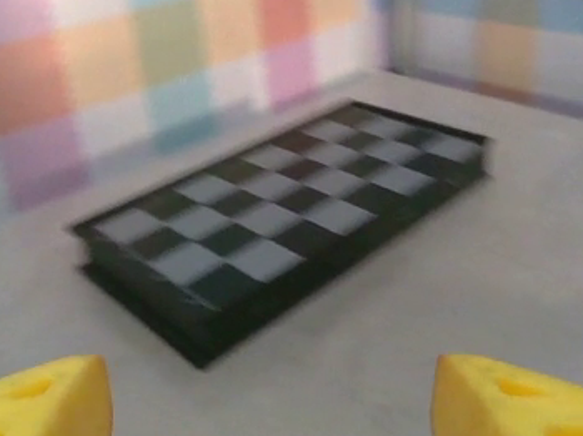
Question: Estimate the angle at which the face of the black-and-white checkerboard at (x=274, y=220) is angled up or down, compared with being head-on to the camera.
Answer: Up by 59°.

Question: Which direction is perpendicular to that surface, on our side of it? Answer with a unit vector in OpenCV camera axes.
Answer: (-0.07, -0.85, -0.52)

